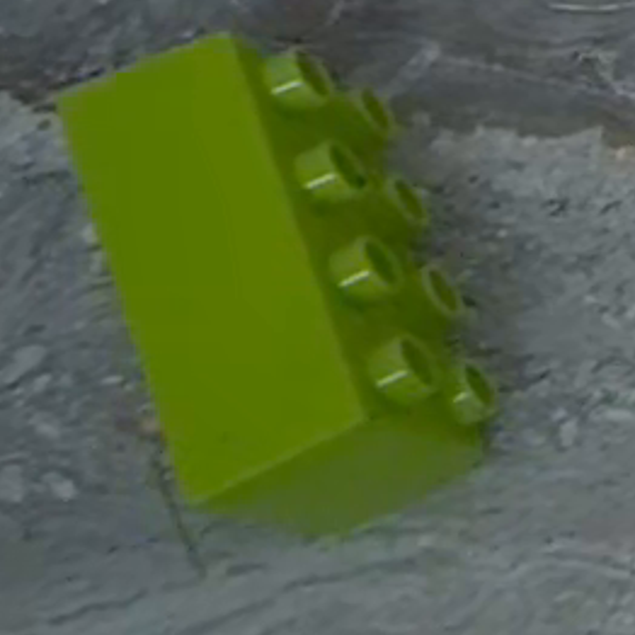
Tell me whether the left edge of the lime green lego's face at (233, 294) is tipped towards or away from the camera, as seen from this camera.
Away from the camera

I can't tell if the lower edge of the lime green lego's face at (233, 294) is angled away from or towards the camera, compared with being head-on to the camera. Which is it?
Towards the camera

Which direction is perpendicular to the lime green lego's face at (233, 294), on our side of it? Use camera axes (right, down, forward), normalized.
[-0.51, -0.25, -0.82]

